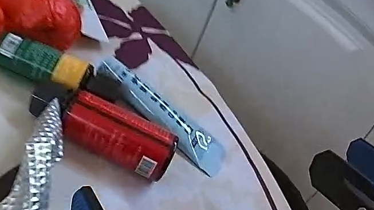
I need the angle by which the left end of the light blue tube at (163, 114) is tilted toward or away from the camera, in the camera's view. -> 1 degree toward
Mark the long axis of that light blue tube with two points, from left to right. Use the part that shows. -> (101, 61) and (221, 169)
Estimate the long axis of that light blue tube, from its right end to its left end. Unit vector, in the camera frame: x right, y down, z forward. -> x=-0.76, y=-0.64, z=-0.05
